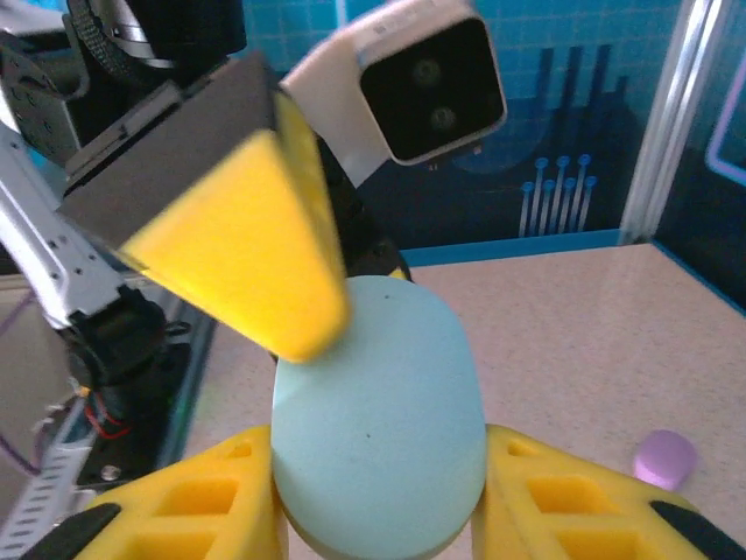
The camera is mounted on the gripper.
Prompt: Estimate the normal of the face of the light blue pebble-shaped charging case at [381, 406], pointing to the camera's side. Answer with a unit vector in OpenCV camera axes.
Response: [0.04, -0.60, -0.80]

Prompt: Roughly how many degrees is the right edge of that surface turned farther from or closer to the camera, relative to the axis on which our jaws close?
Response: Farther from the camera by 3 degrees.

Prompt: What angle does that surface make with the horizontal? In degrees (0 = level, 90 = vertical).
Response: 21 degrees.

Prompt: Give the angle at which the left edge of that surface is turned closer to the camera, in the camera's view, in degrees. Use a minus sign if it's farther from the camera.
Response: 3

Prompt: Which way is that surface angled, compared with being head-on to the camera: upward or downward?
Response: Upward.

